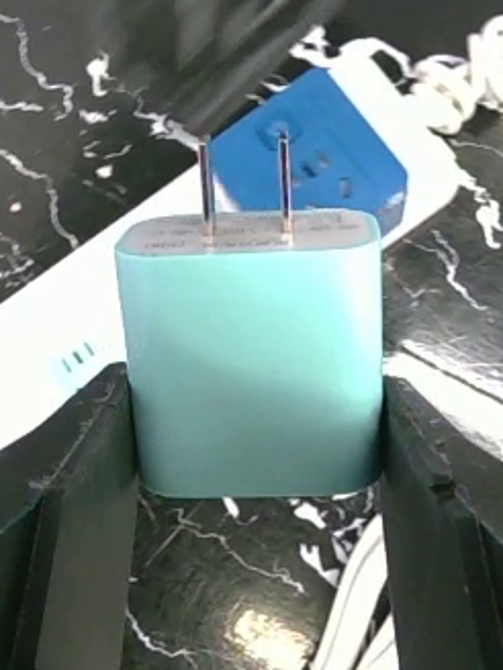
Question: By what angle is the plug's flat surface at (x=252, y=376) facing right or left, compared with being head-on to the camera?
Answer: 2 degrees left

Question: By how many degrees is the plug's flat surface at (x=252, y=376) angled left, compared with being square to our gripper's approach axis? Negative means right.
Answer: 0

